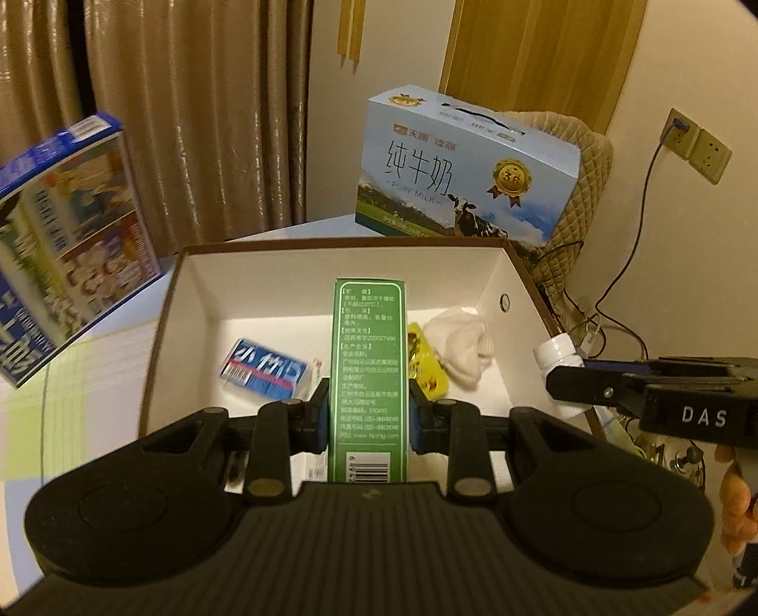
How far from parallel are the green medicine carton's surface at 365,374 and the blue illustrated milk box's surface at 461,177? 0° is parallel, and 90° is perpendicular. 72°.
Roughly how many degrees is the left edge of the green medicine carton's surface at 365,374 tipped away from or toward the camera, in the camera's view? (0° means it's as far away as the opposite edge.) 2° toward the camera.
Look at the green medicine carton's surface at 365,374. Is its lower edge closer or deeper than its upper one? Closer.
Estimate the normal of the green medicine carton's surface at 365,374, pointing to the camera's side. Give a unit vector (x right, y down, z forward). (0.07, -0.36, -0.93)
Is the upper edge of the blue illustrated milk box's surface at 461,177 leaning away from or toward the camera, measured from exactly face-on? Toward the camera.
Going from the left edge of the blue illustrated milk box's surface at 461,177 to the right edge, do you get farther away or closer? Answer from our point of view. Closer.
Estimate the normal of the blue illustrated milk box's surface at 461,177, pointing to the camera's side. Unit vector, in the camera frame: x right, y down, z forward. (-0.50, 0.61, -0.61)
